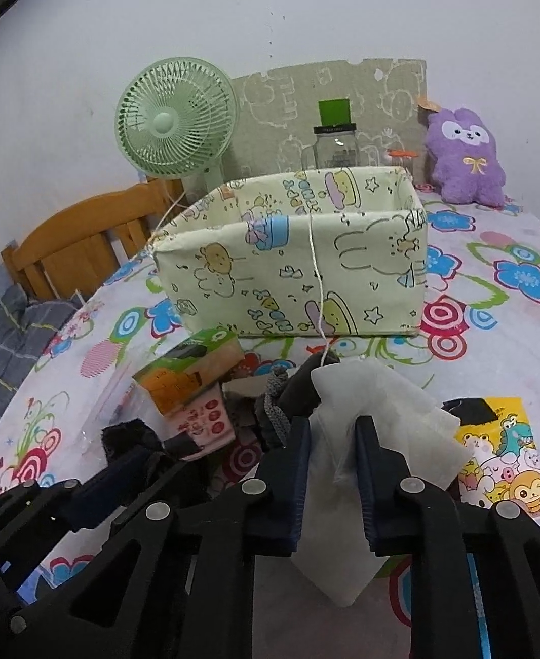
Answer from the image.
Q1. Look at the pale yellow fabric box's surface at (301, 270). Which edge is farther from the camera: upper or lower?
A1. Lower.

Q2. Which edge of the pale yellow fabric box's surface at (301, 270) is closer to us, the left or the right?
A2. Right.

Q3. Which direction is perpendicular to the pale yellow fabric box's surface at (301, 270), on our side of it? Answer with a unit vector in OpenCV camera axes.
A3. [-0.22, 0.66, -0.72]

